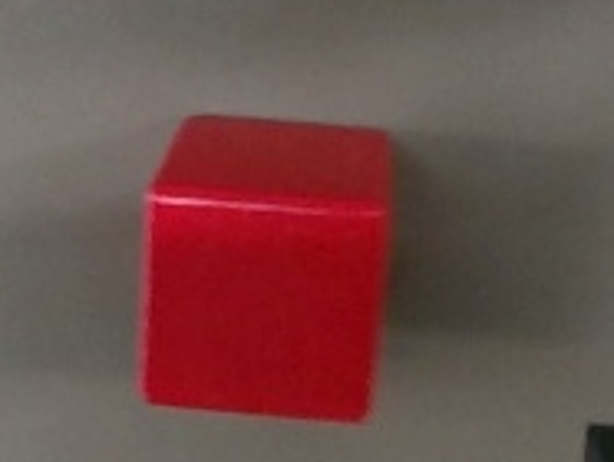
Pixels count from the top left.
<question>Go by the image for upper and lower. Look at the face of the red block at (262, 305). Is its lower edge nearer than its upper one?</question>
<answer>no</answer>
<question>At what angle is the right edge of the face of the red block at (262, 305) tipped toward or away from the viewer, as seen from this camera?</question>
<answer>6° toward</answer>
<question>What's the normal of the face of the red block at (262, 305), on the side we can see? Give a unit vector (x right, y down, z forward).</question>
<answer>[-0.05, 0.40, -0.91]</answer>
